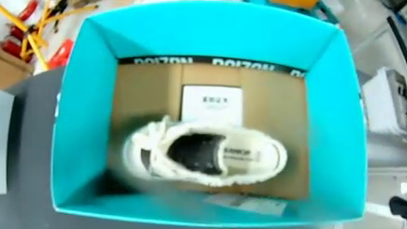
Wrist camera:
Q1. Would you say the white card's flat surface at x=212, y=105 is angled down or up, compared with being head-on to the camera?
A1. up

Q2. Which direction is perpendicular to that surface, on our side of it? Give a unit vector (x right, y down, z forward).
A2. x=-0.03, y=-0.26, z=-0.97

